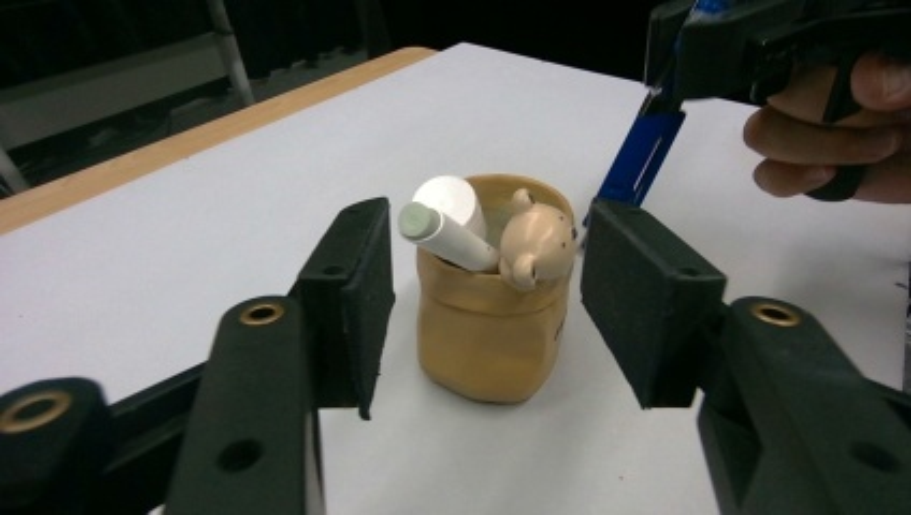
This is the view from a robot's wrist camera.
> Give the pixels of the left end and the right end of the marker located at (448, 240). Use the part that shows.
(400, 212) and (496, 268)
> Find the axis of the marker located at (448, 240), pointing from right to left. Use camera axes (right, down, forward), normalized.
[-0.41, -0.21, -0.89]
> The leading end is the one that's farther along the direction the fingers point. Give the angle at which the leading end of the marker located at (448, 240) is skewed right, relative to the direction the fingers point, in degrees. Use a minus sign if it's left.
28
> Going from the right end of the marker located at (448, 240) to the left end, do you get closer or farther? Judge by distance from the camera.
closer
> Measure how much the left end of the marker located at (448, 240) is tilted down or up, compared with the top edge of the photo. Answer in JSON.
{"direction": "up", "degrees": 30}
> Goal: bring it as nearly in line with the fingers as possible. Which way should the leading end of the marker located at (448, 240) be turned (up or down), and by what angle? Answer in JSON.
{"turn": "up", "degrees": 31}
